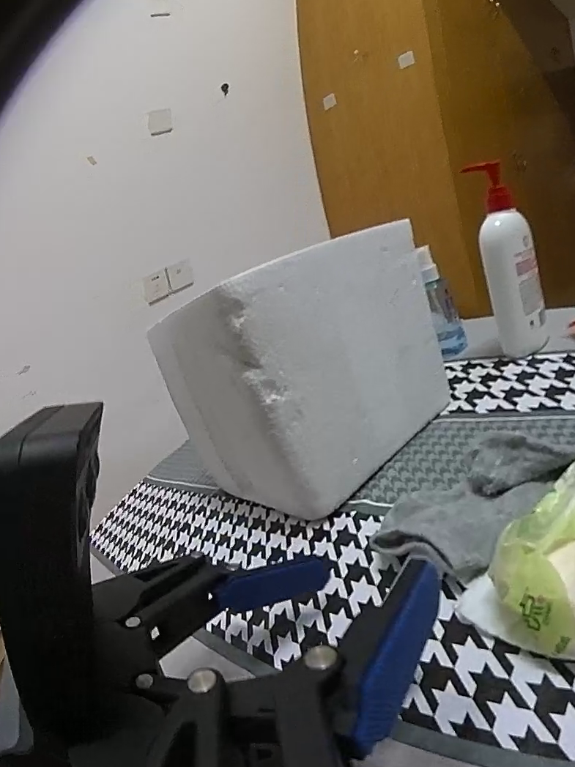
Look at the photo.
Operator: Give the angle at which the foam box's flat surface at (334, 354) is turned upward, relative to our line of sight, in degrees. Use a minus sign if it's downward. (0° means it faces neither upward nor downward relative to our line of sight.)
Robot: 4
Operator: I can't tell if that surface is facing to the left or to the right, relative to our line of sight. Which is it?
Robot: right
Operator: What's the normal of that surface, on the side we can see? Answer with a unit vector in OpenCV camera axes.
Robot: [0.53, -0.02, -0.85]
